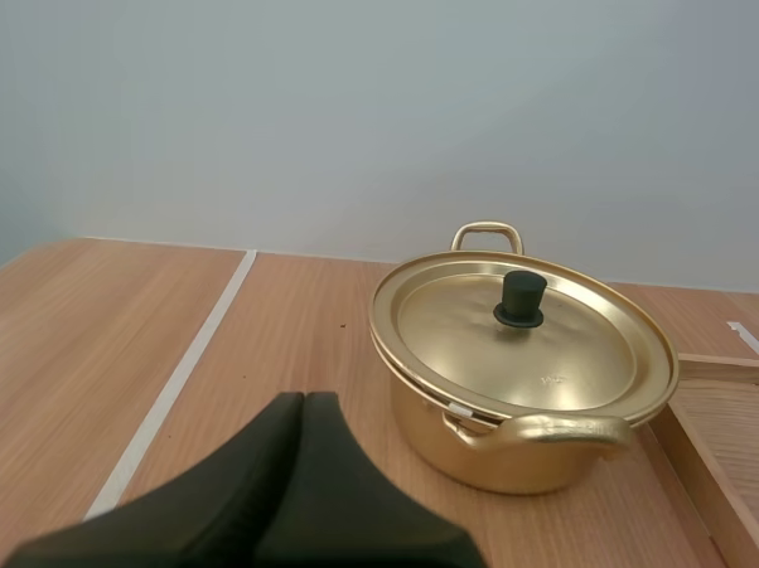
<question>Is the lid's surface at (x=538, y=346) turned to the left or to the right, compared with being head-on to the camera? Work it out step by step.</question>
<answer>Normal (right, down, forward): x=0.11, y=-0.87, z=-0.49
Result: right</answer>
